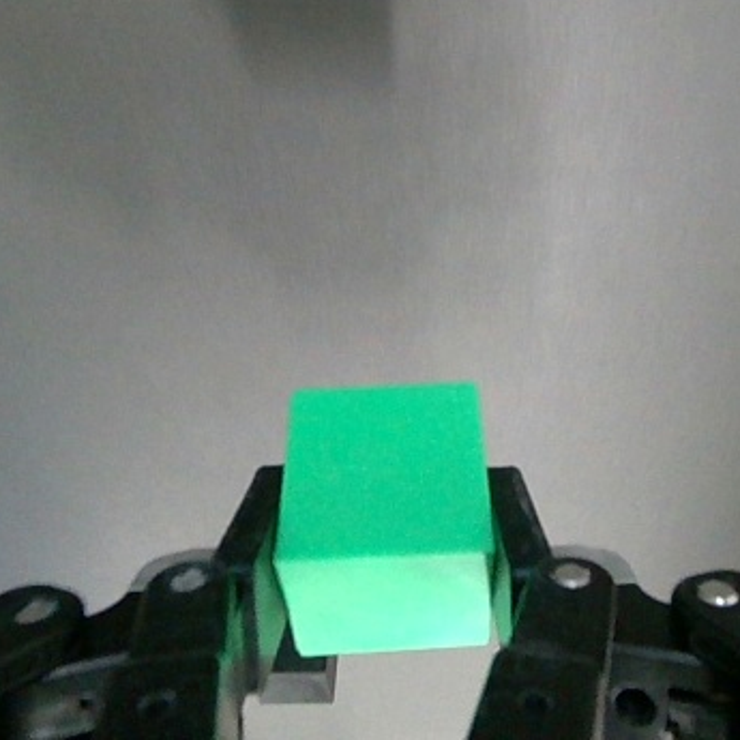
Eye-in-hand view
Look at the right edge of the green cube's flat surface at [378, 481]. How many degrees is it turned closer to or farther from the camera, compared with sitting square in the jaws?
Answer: 1° closer.
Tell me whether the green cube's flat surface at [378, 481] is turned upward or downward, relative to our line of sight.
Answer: Up.
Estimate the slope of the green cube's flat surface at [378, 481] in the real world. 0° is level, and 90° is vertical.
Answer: 90°.
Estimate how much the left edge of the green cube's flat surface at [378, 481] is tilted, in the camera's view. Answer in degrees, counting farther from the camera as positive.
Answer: 6
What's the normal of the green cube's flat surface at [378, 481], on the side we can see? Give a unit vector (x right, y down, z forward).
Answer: x=-0.10, y=-0.64, z=-0.76
